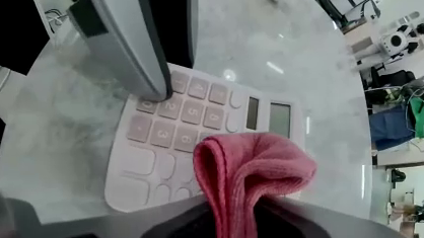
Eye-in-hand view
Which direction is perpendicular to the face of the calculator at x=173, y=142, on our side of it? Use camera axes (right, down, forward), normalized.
(0.20, -0.25, -0.95)

